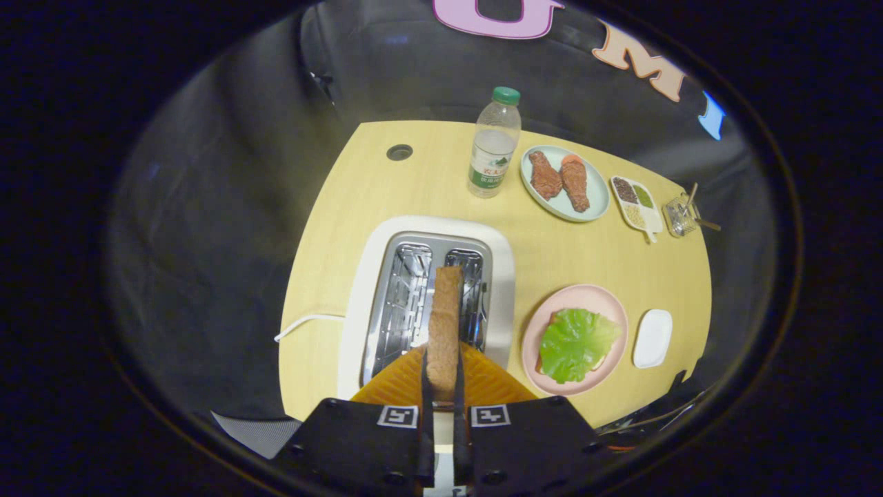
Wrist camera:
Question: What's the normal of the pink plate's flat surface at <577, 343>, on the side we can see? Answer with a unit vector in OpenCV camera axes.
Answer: x=0.04, y=-0.39, z=-0.92

